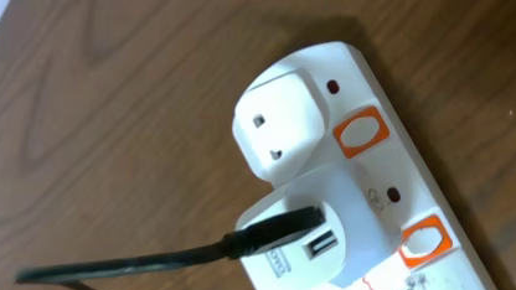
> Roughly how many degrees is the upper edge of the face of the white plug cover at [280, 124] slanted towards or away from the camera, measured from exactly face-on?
0 deg
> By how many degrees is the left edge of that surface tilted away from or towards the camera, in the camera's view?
37 deg away
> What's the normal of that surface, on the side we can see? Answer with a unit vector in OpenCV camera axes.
x=-0.64, y=0.04, z=-0.76
